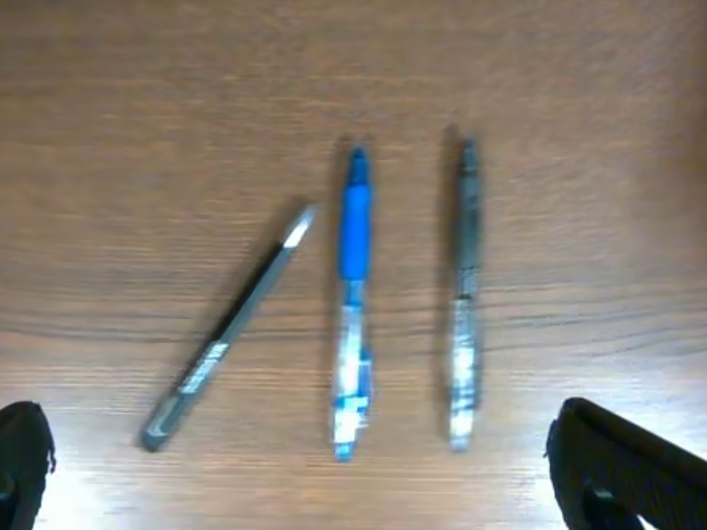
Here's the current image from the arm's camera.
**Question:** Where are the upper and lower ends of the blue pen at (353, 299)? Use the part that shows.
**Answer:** (357, 146) and (349, 461)

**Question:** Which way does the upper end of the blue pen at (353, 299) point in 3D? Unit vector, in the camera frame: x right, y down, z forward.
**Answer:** [0.02, -0.97, -0.24]

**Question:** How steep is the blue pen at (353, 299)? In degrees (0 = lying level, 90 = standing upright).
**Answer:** 4°

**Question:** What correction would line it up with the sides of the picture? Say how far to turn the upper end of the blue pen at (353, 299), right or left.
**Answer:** turn it 1° left

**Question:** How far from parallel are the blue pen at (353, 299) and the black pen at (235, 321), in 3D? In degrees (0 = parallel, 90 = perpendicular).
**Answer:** 34°

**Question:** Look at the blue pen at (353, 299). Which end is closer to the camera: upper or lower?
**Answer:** upper

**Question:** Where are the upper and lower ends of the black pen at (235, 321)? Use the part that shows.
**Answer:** (314, 204) and (147, 449)

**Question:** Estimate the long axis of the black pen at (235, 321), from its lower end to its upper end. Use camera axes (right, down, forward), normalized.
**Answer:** [0.57, -0.81, -0.10]

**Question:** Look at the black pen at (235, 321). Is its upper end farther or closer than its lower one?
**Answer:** closer

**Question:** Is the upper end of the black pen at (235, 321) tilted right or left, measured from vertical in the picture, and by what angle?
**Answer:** 34° right

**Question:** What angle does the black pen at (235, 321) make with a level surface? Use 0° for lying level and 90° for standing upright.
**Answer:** 0°

